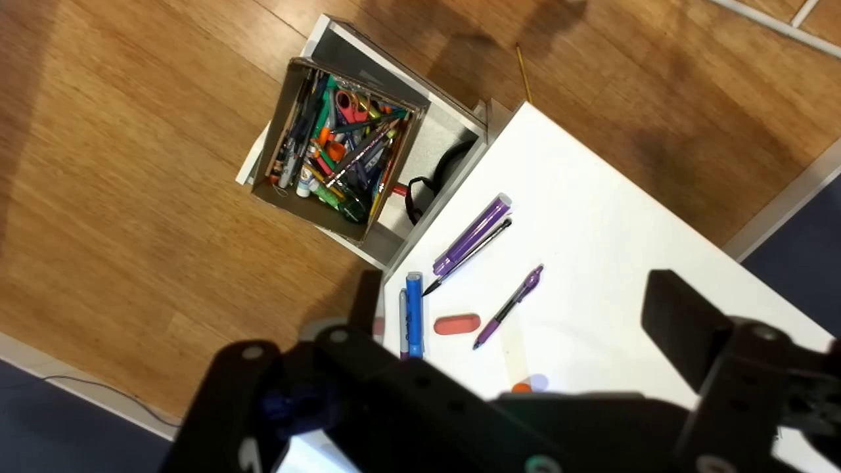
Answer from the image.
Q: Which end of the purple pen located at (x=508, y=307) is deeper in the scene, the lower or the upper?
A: lower
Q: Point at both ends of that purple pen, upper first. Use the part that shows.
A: (x=544, y=266) and (x=473, y=348)
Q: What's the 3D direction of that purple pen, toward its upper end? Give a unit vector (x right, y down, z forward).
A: (0.54, -0.76, -0.36)
